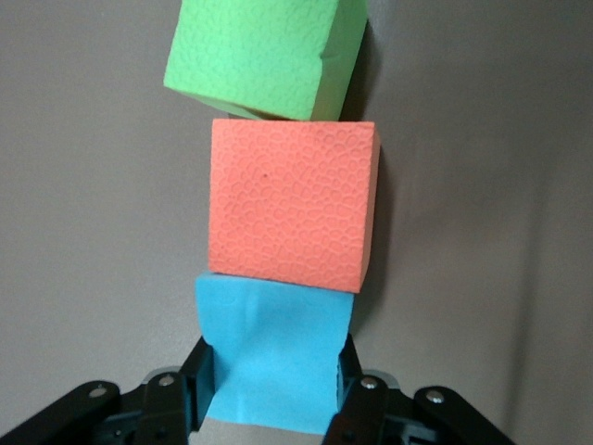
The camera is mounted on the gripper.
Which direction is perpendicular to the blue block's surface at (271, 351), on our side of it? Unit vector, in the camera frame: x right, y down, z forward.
[-0.10, 0.10, -0.99]
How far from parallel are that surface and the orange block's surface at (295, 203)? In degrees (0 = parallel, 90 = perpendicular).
8°
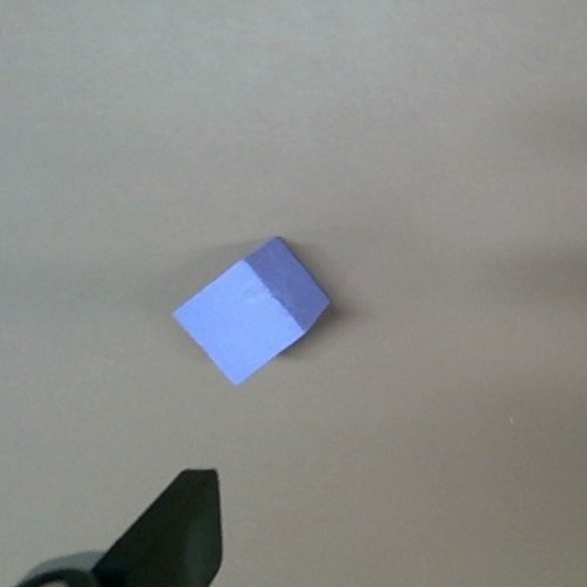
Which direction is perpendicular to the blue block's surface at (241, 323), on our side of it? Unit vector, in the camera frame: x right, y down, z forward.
[-0.30, 0.28, -0.91]
